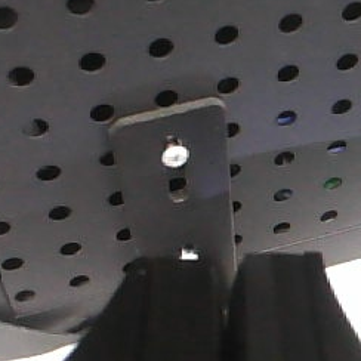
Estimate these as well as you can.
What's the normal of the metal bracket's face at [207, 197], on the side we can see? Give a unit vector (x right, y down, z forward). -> [0.22, 0.71, -0.67]
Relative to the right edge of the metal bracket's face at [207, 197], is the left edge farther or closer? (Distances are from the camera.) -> closer
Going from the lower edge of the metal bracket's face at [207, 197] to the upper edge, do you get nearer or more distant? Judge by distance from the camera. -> nearer
